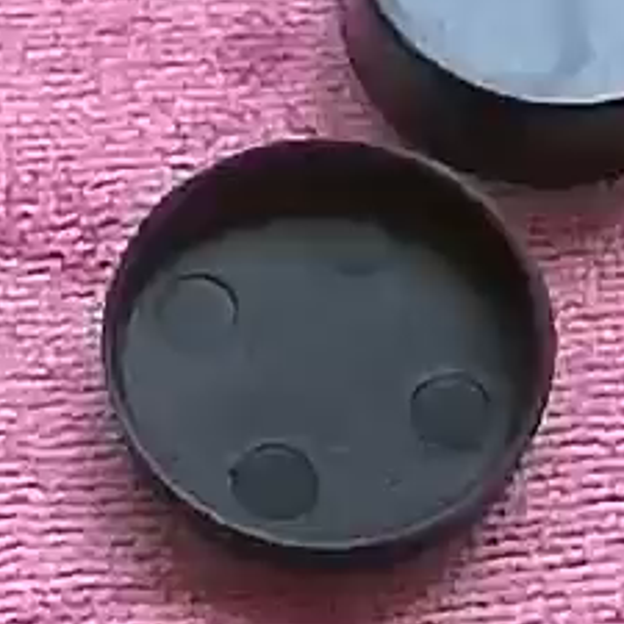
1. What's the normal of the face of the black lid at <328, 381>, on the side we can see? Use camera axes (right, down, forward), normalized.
x=0.05, y=-0.42, z=-0.90
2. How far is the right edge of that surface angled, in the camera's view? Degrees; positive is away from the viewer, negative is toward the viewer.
4
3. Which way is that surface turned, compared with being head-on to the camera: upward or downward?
upward
